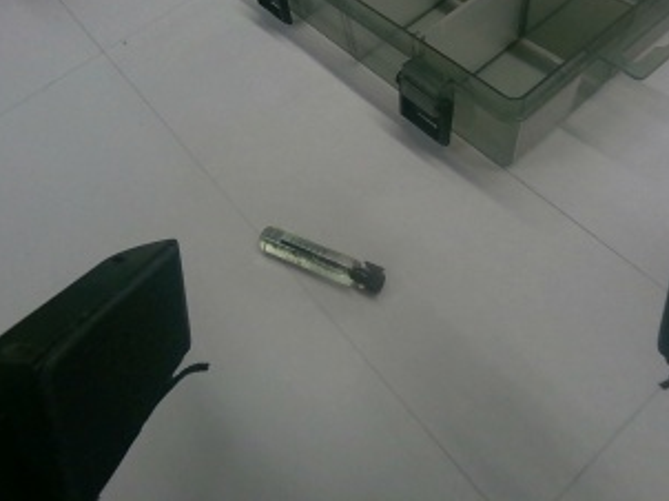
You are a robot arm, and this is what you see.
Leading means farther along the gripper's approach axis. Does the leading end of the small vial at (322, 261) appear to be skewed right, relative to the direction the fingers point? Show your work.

Ends: left (260, 236); right (383, 285)
Axis, right to left (right, down, forward): [-0.85, -0.33, 0.42]
Fingers: [0.08, -0.34, 0.94]
Result: No.

